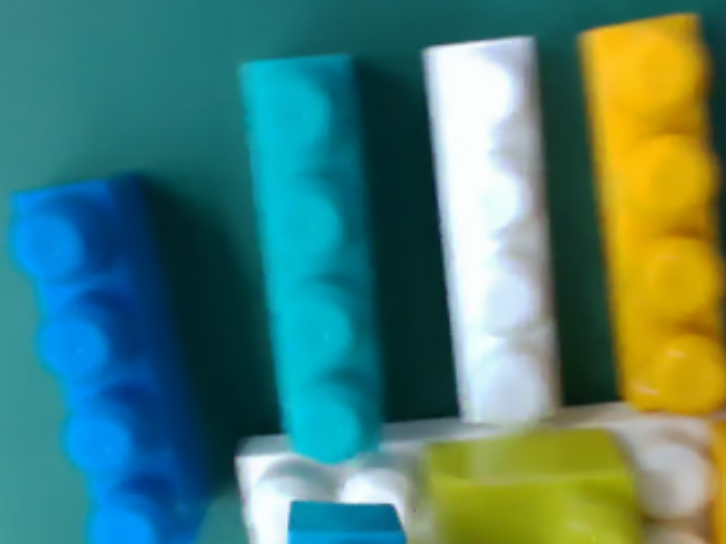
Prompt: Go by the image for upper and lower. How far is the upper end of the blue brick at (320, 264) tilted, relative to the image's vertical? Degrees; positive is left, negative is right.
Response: 4

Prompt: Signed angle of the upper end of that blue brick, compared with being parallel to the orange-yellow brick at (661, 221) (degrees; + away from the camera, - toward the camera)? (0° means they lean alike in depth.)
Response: 4

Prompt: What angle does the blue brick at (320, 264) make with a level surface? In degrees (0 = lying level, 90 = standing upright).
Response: 3°

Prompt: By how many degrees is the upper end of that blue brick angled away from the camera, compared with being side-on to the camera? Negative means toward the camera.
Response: -7

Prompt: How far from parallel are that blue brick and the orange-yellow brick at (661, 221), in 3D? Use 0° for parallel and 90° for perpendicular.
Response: 8°

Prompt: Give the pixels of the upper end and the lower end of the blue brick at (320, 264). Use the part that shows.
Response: (305, 58) and (335, 462)

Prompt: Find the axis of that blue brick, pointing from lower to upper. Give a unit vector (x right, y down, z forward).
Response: (-0.07, -0.99, -0.12)

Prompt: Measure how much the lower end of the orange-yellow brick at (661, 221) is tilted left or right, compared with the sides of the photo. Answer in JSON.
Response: {"direction": "right", "degrees": 6}

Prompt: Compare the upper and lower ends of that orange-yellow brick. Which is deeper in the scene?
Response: lower

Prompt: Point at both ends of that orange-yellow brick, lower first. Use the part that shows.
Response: (680, 414) and (641, 21)

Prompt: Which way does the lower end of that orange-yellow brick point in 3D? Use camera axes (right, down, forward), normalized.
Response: (0.18, 0.97, 0.19)

